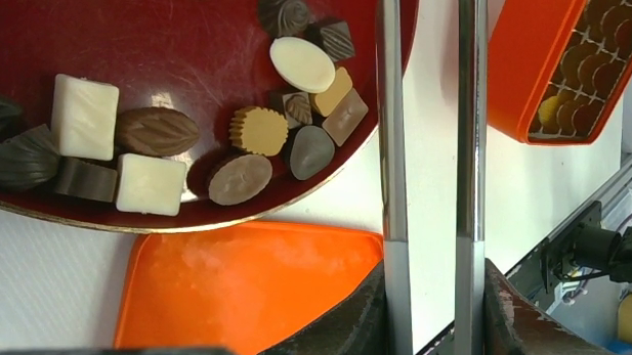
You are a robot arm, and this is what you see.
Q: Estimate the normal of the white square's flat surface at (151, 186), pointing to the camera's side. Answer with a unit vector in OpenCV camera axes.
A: (0.57, 0.12, -0.81)
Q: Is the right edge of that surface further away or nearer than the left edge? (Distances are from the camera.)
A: Further away
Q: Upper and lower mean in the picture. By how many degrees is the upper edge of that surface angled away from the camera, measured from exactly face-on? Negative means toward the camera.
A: -8
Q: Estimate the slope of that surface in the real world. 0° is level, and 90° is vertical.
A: 1°
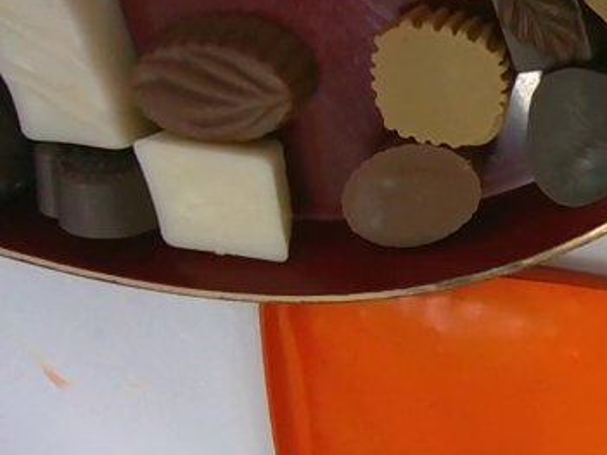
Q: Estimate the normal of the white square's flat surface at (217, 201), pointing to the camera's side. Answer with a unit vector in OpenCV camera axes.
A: (-0.30, 0.48, -0.83)
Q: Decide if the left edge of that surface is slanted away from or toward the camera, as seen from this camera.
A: Away
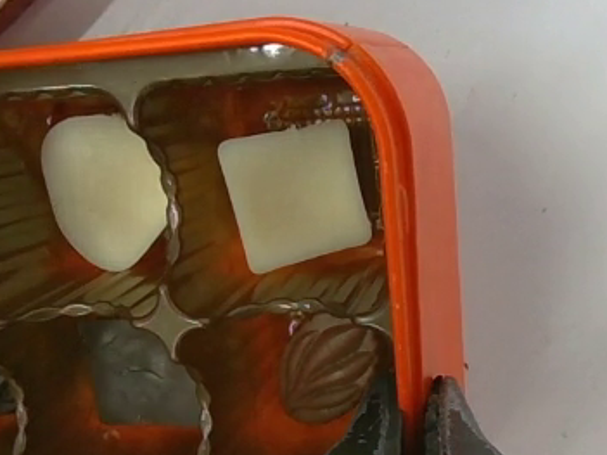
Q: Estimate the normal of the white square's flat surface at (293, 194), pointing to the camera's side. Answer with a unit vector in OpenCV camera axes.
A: (-0.14, 0.19, -0.97)
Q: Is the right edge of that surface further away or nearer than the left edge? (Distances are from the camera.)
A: Nearer
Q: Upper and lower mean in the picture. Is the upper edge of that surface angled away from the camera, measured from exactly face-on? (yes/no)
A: No
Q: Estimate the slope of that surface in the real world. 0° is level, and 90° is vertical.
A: 10°
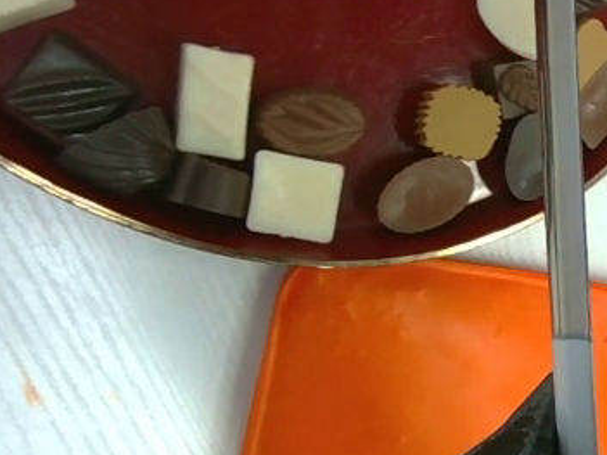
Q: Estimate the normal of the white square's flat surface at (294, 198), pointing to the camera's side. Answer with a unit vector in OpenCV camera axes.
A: (0.11, 0.12, -0.99)
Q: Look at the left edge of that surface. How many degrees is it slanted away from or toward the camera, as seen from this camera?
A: Toward by 6°
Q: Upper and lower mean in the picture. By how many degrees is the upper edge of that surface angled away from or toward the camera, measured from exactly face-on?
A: Toward by 5°
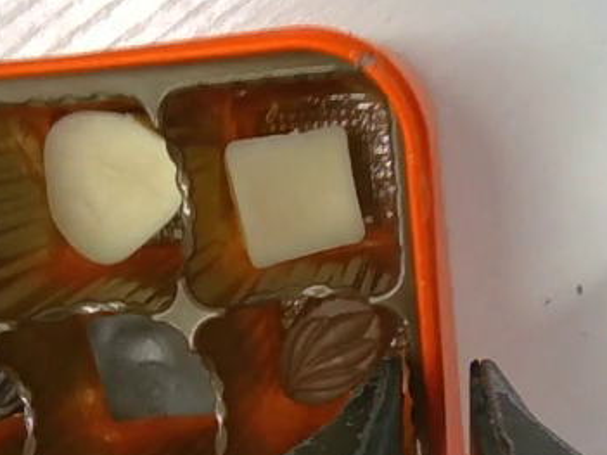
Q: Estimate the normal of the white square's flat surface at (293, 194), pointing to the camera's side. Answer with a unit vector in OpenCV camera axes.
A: (0.10, 0.06, -0.99)
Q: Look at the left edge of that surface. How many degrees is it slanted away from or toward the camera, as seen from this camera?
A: Toward by 5°
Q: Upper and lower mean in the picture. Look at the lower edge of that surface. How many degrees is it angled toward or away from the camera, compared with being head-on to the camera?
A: Away by 1°
